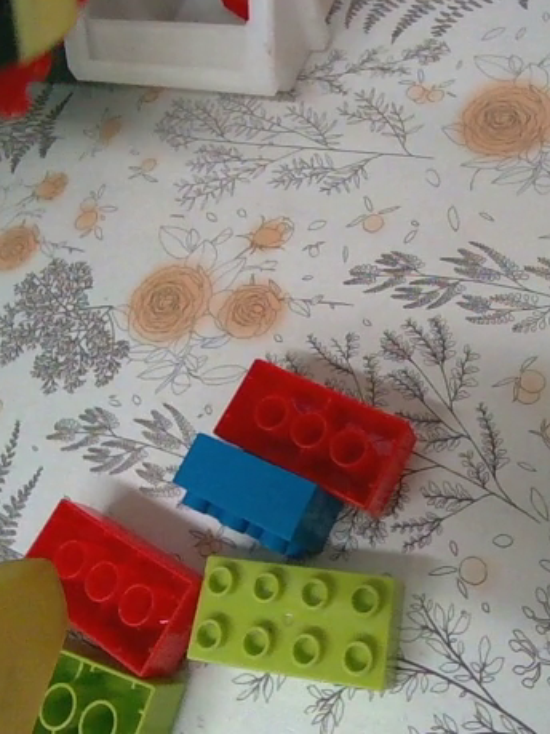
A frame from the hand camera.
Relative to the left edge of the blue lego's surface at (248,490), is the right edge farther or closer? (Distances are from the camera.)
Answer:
Closer
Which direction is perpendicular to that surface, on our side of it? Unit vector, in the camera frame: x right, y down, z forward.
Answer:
x=-0.35, y=-0.39, z=-0.85
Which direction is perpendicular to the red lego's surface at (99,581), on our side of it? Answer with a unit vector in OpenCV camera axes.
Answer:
x=-0.26, y=-0.37, z=-0.89
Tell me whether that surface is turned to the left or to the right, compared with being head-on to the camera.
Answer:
To the left
